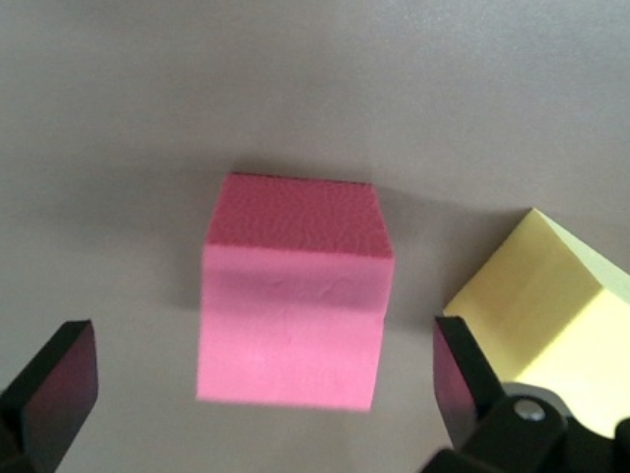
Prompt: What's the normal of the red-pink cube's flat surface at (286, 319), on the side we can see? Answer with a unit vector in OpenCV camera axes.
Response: [0.00, 0.44, -0.90]

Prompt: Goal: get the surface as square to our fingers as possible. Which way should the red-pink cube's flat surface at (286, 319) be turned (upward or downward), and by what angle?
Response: Turn it 8° upward

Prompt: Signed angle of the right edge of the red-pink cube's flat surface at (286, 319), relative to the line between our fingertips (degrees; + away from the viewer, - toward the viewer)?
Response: -2

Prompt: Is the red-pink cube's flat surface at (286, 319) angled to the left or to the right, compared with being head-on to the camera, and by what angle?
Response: 3° to the left

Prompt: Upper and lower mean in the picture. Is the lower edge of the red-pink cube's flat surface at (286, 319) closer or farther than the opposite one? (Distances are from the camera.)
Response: Farther

